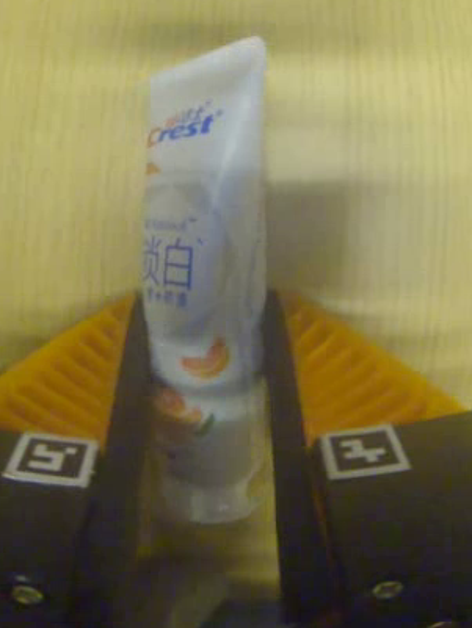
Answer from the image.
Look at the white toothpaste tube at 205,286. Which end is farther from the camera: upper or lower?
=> The lower end.
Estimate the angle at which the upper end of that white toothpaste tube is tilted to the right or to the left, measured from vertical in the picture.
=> To the left by 1°.
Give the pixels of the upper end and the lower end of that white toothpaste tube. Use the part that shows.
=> 199,38 and 211,525
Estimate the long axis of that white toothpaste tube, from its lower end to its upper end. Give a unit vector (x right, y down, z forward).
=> (-0.02, -0.97, -0.24)
